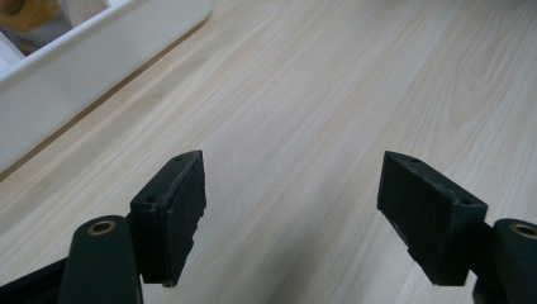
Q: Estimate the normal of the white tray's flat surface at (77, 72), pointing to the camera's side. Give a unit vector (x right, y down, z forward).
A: [0.81, 0.57, -0.13]
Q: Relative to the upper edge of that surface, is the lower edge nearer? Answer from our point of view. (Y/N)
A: N
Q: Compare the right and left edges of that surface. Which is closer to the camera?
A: The left edge.
